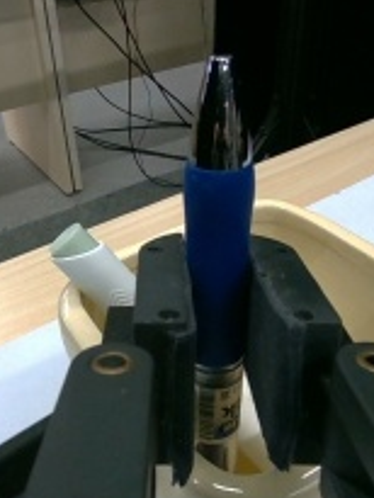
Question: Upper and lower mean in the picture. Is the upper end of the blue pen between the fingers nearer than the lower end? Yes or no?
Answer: Yes

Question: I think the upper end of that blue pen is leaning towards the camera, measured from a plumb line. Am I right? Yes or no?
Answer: No

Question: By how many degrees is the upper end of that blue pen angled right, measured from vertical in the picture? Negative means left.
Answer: 0

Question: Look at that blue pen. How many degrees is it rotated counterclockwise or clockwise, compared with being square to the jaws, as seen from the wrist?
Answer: 2° counterclockwise

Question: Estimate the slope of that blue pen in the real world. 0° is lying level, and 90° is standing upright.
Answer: 72°

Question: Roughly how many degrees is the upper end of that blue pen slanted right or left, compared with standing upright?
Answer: 0°

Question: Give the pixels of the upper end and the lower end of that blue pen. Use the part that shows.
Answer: (220, 56) and (219, 467)

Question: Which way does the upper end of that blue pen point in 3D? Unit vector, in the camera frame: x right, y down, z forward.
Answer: x=-0.02, y=-0.95, z=-0.32

